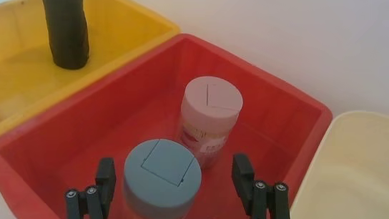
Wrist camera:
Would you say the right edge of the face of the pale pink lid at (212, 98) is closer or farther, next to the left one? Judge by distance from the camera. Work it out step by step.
Normal (right, down, forward): (0.21, -0.64, -0.74)
Result: Farther.
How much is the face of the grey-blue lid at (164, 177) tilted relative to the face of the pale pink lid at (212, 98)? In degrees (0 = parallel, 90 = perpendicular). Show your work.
Normal (right, down, forward): (0.16, -0.69, -0.71)
Other normal: (0.21, -0.64, -0.74)
Result: 5°.
